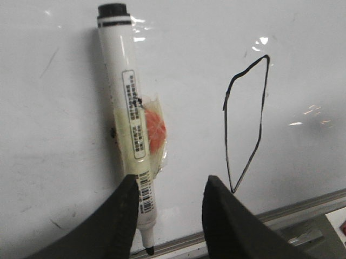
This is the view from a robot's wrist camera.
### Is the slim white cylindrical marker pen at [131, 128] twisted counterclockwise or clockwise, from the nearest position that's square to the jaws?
counterclockwise

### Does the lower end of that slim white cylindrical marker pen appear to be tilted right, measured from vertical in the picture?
yes

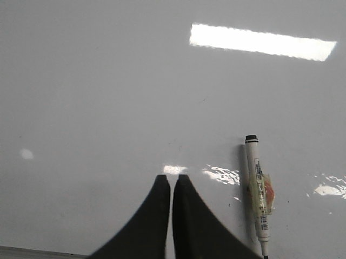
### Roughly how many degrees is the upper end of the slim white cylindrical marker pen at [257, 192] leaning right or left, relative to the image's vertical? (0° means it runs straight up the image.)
7 degrees left

